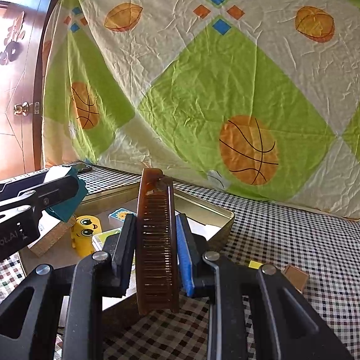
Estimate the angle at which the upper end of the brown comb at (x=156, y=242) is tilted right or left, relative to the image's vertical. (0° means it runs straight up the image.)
0°
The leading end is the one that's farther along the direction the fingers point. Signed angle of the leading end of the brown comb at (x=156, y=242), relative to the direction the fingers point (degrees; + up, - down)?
37
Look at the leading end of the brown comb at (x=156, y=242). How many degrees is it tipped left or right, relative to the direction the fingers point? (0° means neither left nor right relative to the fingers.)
0°
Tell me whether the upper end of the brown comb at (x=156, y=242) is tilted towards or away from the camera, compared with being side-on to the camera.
Away
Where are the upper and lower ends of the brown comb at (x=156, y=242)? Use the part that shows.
(x=156, y=168) and (x=156, y=314)
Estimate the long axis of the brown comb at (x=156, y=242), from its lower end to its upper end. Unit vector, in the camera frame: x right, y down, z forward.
x=-0.08, y=-0.81, z=0.57
